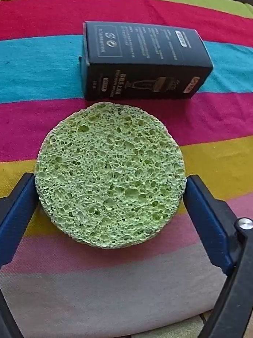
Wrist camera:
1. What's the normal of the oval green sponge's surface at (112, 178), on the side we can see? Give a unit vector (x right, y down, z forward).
x=0.12, y=-0.25, z=-0.96
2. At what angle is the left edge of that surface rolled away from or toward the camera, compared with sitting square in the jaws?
Toward the camera by 2 degrees
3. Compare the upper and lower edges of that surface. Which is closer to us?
The lower edge
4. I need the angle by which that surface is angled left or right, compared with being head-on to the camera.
Right by 3 degrees
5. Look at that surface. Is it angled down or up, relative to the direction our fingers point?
Up
